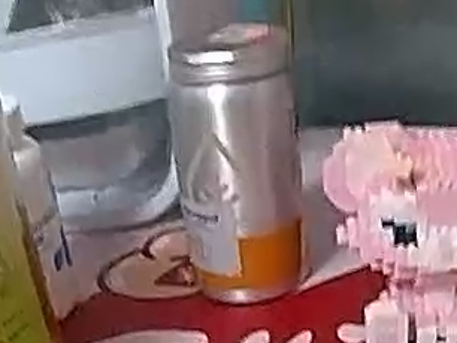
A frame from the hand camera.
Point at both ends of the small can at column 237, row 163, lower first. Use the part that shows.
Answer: column 250, row 302 and column 228, row 25
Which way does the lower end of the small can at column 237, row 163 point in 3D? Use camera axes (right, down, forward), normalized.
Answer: [0.10, 0.95, 0.30]
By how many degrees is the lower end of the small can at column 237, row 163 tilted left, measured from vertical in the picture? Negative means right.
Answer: -5
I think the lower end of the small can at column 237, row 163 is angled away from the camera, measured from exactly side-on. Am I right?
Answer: yep
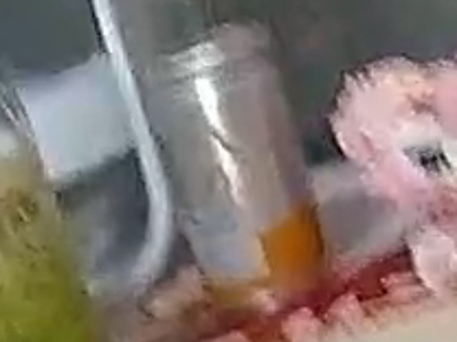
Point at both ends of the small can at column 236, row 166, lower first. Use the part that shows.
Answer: column 277, row 299 and column 199, row 35
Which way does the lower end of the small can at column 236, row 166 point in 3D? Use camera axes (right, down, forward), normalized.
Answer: [0.32, 0.94, 0.12]
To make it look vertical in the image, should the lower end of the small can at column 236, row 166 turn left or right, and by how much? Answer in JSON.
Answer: {"turn": "left", "degrees": 16}
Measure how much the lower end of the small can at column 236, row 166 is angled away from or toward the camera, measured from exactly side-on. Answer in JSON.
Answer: {"direction": "away", "degrees": 7}
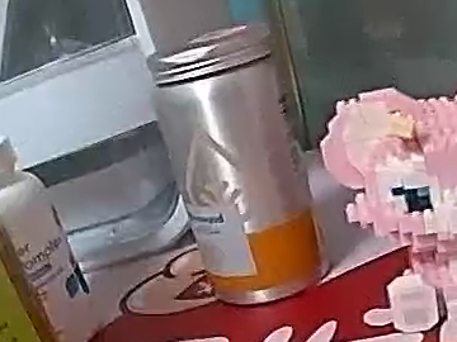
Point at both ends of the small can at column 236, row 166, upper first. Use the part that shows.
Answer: column 195, row 36 and column 277, row 299
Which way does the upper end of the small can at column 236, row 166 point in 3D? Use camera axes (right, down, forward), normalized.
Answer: [-0.30, -0.93, -0.20]
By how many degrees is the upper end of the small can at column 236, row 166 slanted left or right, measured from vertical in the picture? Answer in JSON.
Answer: {"direction": "left", "degrees": 17}
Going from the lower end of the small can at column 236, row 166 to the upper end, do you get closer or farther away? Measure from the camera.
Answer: closer
